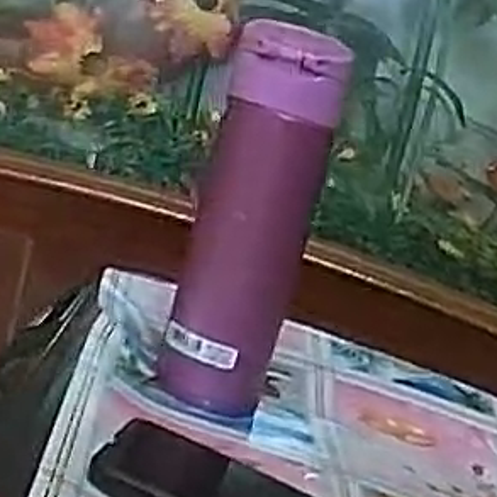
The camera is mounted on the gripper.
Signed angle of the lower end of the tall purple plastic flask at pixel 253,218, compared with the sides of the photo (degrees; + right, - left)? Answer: -14
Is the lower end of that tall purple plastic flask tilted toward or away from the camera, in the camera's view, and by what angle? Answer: 7 degrees away.
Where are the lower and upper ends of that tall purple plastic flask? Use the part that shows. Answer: 201,410 and 298,27
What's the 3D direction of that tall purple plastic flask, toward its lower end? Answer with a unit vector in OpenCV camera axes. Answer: (-0.28, 0.95, 0.15)
